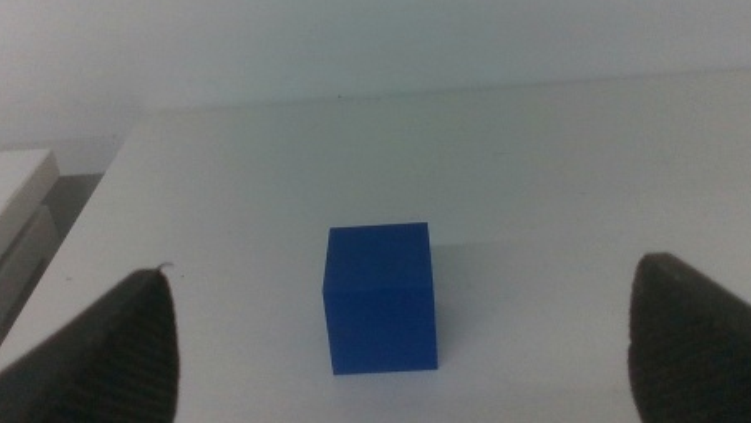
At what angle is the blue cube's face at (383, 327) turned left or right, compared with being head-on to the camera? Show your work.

Normal (right, down, forward): (0.01, 0.54, -0.84)
Result: 2° right

